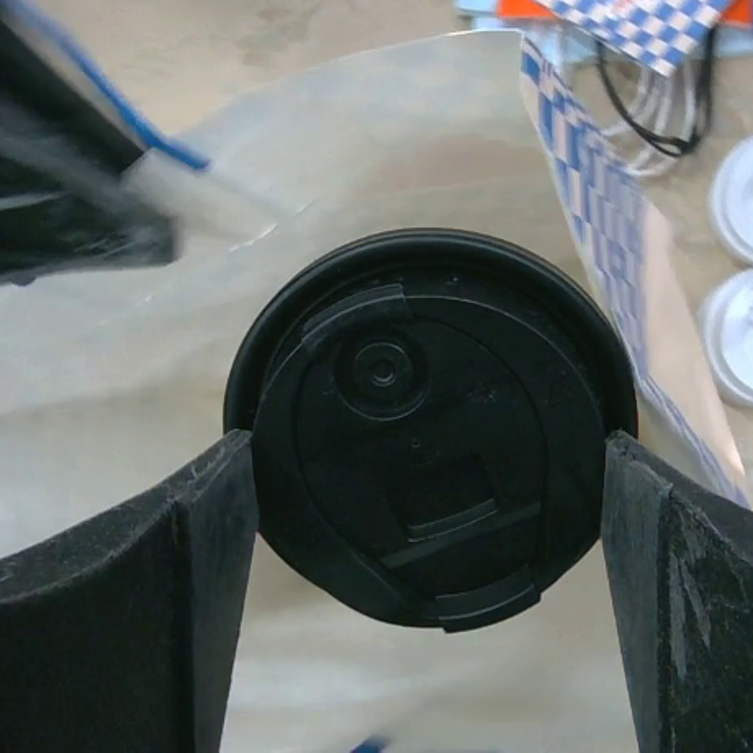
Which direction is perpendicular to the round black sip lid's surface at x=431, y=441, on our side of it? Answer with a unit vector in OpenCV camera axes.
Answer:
[-0.12, 0.25, -0.96]
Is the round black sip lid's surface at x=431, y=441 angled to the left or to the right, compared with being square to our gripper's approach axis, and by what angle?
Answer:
3 deg left
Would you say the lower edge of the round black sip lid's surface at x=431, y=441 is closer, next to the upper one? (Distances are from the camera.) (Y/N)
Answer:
N
